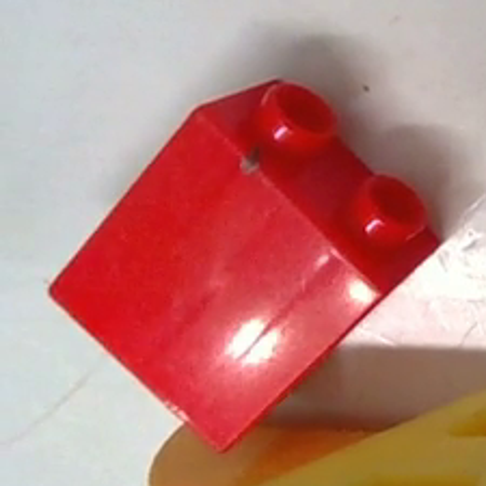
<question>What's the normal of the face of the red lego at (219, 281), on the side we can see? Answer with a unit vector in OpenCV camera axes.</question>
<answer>x=-0.57, y=0.38, z=-0.73</answer>
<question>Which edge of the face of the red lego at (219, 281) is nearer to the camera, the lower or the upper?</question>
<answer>upper</answer>
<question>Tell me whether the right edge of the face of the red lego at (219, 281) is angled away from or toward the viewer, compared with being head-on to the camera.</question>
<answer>toward</answer>
